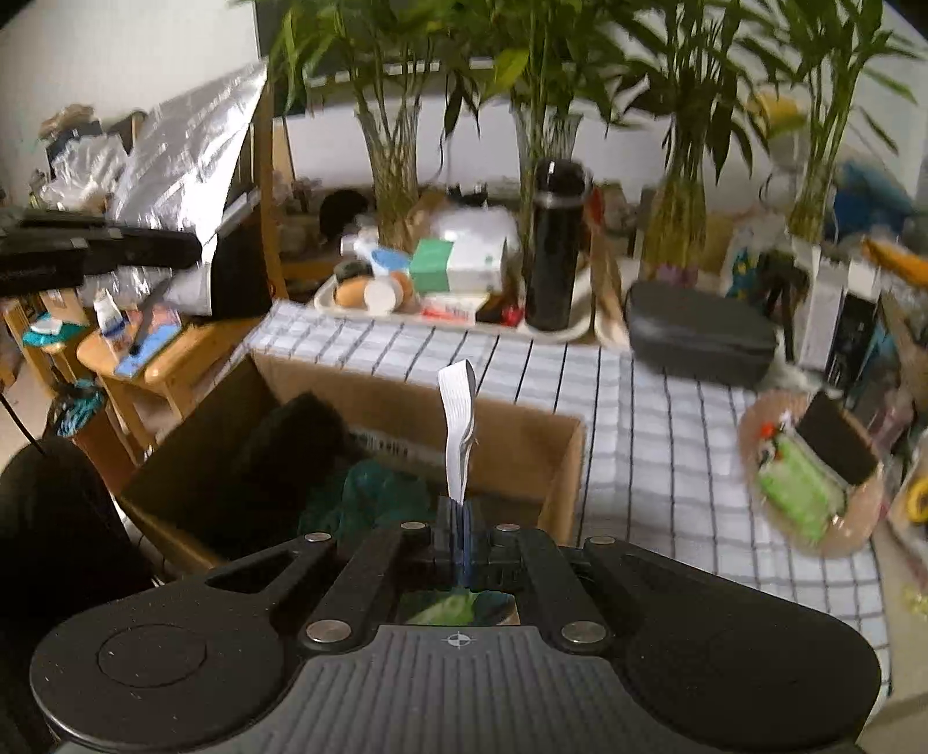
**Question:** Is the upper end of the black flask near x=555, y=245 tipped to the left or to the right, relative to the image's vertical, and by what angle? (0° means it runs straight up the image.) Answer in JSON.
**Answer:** {"direction": "right", "degrees": 6}

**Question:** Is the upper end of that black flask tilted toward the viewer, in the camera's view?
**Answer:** Yes.

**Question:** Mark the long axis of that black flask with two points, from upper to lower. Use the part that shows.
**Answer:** x=563, y=159 and x=546, y=331

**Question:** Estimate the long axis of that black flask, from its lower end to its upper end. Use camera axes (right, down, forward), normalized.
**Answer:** (-0.01, -0.75, -0.66)

